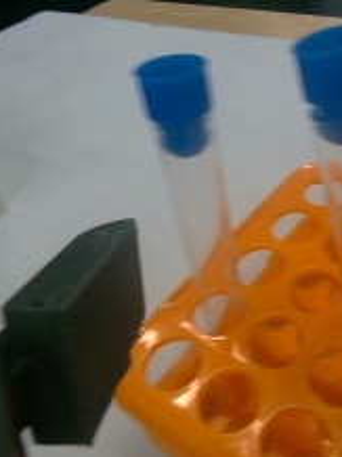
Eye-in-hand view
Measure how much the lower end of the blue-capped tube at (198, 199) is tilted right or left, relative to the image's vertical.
13° right
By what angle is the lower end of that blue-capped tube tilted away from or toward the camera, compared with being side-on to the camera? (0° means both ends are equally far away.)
37° away from the camera
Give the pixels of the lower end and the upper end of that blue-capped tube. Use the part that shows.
(228, 332) and (167, 55)
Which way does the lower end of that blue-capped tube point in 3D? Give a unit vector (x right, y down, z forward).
[0.21, 0.78, 0.59]
